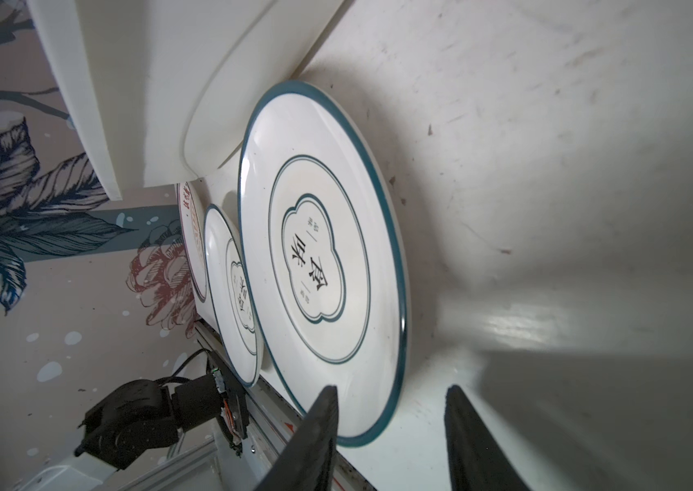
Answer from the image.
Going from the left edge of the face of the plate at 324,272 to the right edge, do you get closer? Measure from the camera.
Yes.
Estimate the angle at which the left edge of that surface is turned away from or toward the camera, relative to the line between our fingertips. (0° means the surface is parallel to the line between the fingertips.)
Away from the camera by 46 deg.
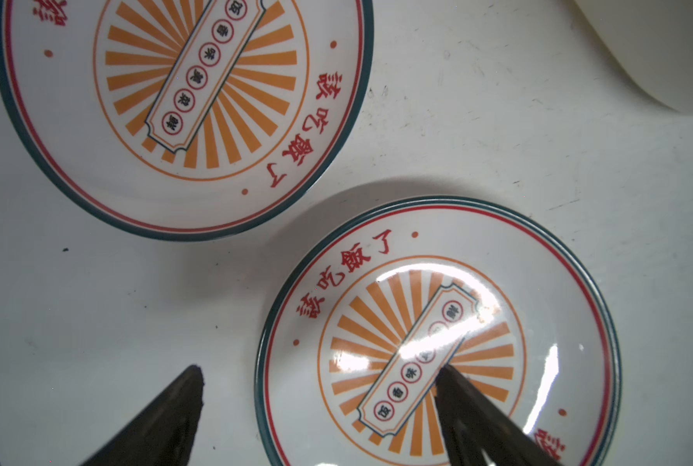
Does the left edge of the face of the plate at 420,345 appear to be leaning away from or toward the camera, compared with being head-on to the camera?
Toward the camera.
